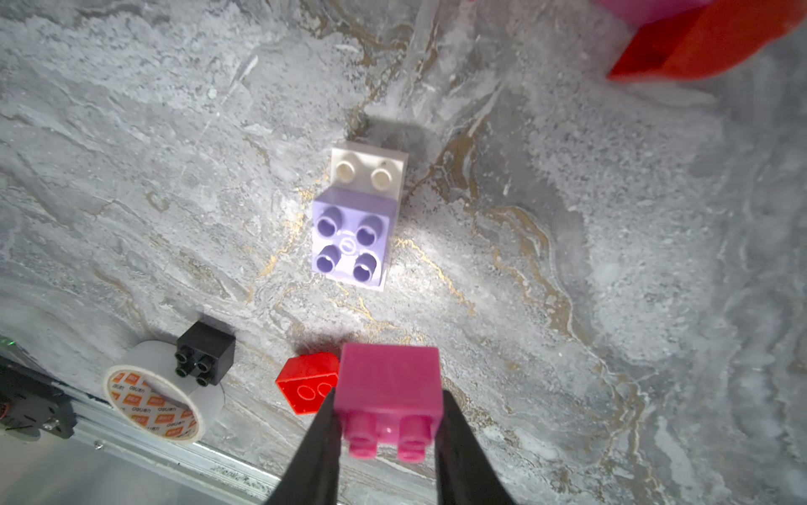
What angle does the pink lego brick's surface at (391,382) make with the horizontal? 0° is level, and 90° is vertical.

69 degrees.

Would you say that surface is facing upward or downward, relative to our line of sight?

Upward.

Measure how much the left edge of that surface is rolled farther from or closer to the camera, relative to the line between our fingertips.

1 degree closer to the camera.

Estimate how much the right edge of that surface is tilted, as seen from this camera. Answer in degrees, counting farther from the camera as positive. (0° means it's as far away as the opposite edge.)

1

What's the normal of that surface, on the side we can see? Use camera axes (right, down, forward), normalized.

x=0.05, y=-0.66, z=-0.75

